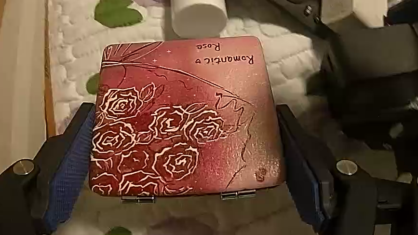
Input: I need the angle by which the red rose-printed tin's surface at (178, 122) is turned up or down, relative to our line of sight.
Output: 22° up
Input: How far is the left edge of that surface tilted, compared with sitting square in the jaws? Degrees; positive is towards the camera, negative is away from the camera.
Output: -4
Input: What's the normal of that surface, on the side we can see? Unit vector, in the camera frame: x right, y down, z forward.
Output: x=0.02, y=-0.39, z=-0.92
